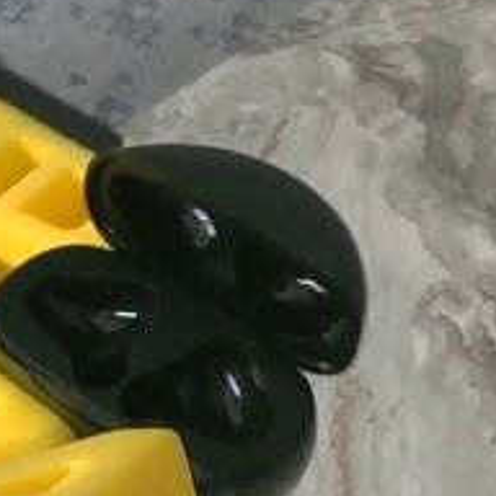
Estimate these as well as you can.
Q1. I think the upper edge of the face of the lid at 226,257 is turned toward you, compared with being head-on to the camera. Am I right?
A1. Yes.

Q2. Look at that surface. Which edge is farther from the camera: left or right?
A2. The left edge.

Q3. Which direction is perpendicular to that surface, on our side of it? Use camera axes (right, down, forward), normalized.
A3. x=-0.60, y=0.45, z=-0.66

